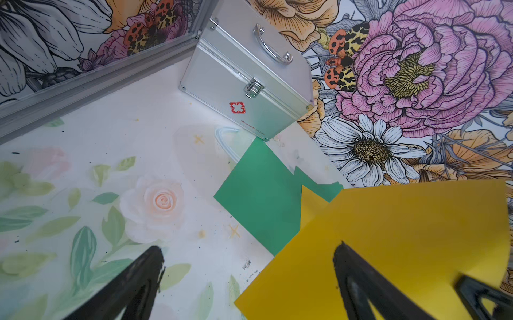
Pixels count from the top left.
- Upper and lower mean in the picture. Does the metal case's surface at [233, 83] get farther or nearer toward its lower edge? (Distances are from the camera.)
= Farther
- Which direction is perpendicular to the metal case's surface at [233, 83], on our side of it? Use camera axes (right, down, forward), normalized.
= (-0.11, 0.83, -0.54)
